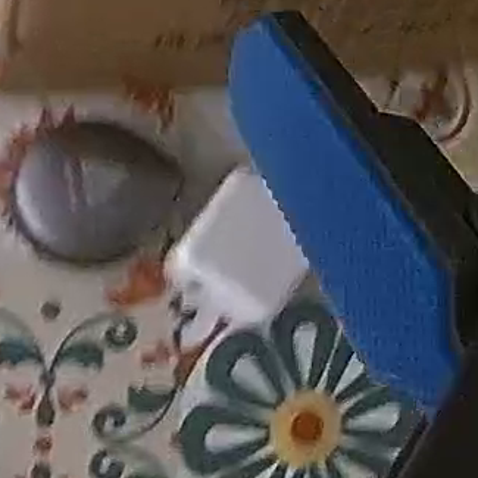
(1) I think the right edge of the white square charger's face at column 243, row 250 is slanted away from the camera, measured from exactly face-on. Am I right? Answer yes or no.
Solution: yes
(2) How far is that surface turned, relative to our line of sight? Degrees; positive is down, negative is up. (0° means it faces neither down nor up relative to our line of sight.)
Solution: -12
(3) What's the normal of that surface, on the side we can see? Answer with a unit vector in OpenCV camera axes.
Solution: [0.27, -0.22, -0.94]
